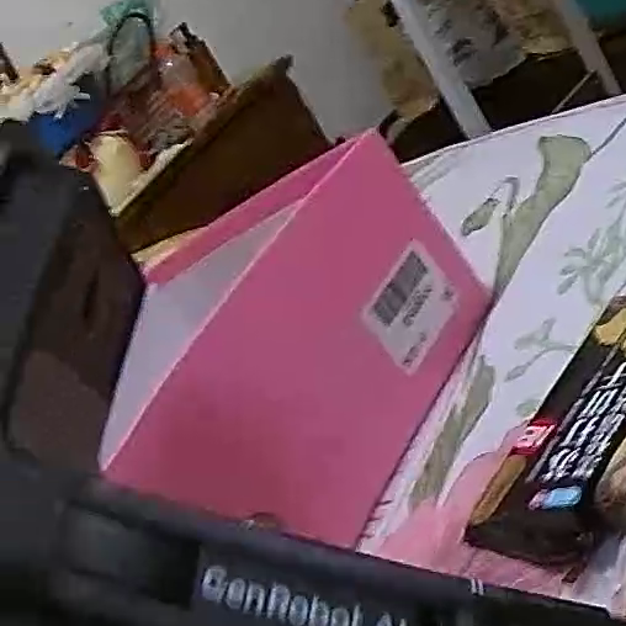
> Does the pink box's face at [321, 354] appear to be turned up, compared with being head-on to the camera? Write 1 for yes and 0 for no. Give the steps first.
Normal (right, down, forward): [0.53, -0.18, -0.83]
Result: 1
